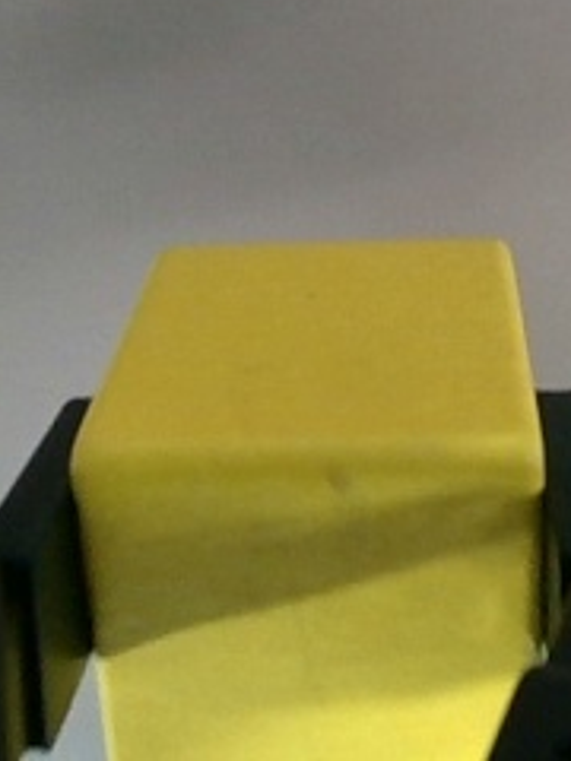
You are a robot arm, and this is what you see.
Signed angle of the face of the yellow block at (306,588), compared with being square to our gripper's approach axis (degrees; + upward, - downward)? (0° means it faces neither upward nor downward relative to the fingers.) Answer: -8
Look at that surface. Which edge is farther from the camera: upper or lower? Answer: the lower edge
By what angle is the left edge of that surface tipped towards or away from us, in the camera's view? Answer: away from us by 6°
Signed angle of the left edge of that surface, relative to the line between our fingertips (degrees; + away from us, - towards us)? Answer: 2
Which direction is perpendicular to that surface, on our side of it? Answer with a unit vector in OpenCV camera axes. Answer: [-0.10, 0.53, -0.84]
